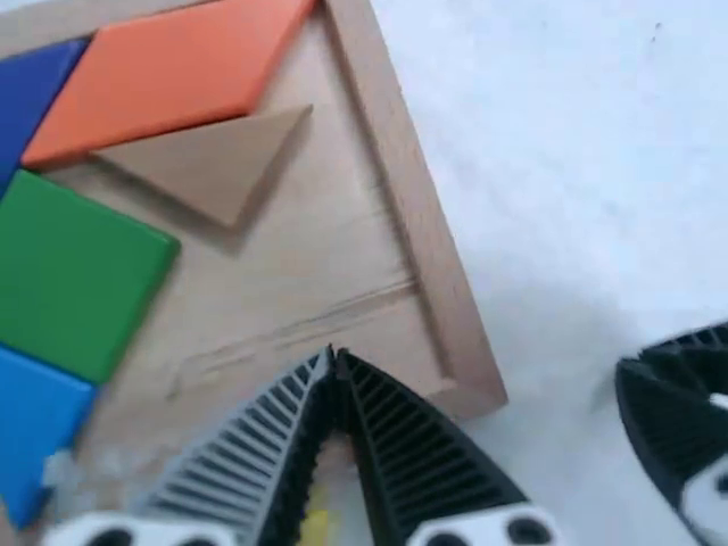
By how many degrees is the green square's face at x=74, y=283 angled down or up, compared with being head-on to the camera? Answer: 2 degrees down
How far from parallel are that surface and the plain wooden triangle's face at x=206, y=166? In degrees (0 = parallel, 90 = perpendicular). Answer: 2 degrees
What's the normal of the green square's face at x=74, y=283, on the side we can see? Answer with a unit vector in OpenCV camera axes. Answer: (0.08, 0.01, -1.00)
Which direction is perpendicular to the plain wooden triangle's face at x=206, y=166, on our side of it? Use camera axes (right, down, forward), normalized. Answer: (0.11, -0.02, -0.99)
